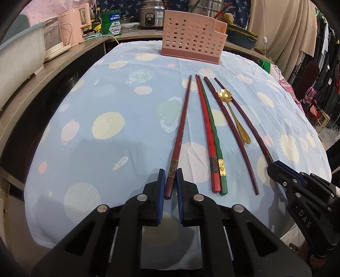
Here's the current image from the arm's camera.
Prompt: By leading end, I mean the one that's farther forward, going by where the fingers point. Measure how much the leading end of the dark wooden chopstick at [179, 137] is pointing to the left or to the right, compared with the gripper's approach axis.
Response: 14° right.

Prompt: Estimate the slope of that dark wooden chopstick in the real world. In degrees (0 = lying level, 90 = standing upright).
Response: 1°.

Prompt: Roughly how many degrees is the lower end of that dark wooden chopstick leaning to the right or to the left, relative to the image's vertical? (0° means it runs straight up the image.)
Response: 11° left.

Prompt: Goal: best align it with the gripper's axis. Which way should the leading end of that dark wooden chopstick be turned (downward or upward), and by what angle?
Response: Turn it 37° down.

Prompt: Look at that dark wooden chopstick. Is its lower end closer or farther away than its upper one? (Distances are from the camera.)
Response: Closer.

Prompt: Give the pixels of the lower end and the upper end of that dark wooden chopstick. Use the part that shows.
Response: [166, 199] and [191, 75]

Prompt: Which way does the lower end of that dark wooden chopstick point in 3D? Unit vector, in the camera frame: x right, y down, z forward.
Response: x=-0.20, y=0.77, z=-0.60

